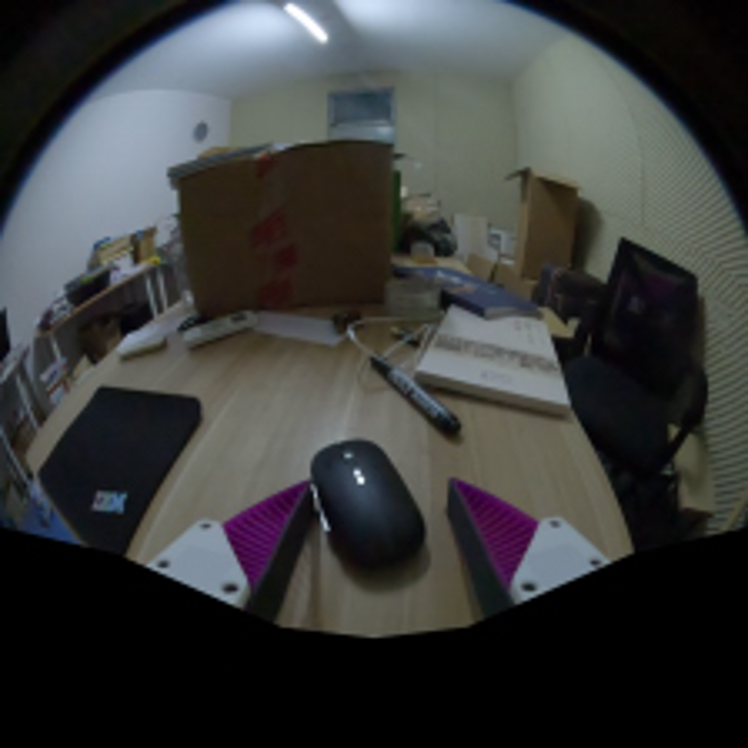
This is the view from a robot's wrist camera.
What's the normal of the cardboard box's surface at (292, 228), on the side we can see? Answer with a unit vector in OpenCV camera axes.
[0.03, 0.54, -0.84]
